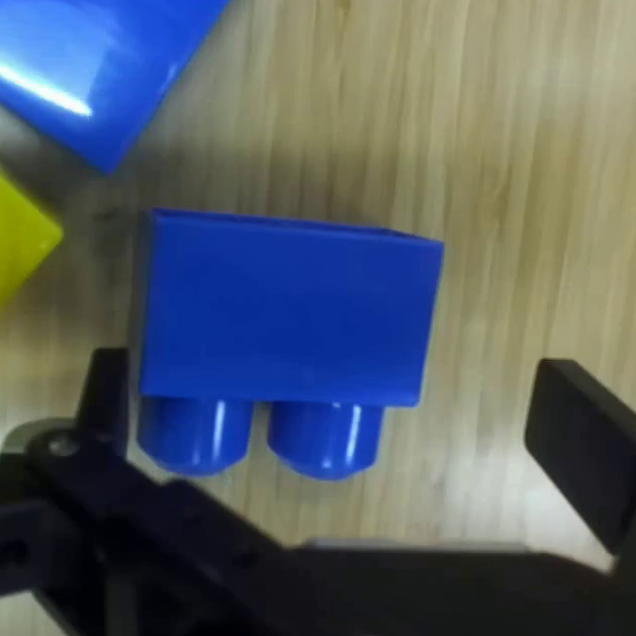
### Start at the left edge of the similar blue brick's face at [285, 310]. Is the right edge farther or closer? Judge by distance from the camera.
Farther.

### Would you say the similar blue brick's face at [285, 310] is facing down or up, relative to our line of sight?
Down.

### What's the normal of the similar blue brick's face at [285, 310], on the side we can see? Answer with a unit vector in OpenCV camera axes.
x=0.32, y=0.21, z=-0.92

